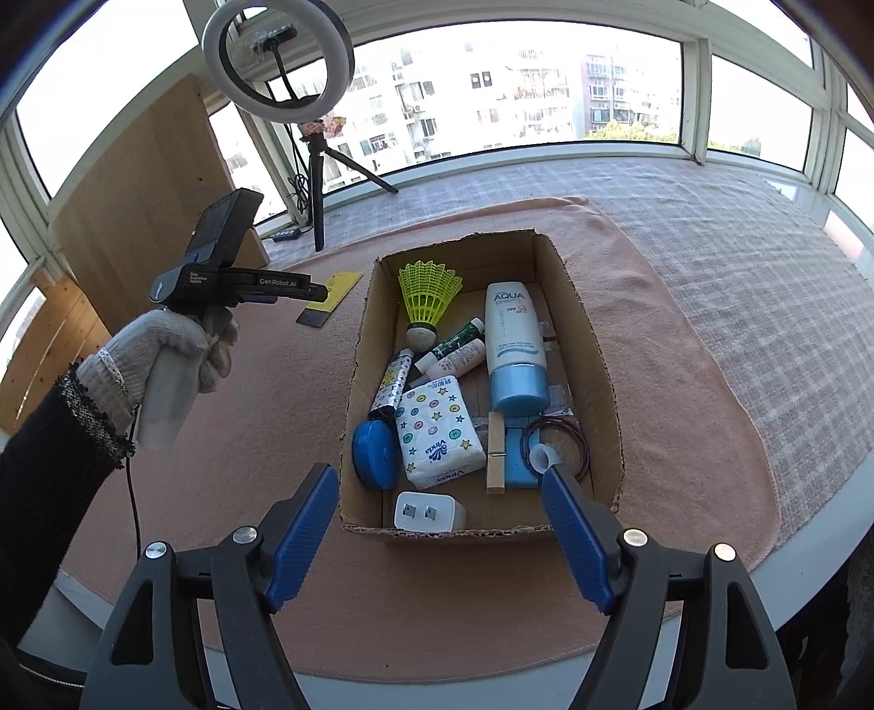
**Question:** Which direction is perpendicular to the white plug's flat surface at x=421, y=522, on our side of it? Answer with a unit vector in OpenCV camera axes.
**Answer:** x=-0.23, y=-0.56, z=-0.80

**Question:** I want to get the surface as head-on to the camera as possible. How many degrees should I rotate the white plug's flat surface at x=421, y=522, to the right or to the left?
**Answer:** Turn it right by 16°

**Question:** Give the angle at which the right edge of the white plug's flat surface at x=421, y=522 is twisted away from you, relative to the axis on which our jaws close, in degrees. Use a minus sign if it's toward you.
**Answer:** -13

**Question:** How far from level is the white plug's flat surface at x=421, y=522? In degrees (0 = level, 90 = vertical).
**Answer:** 4°

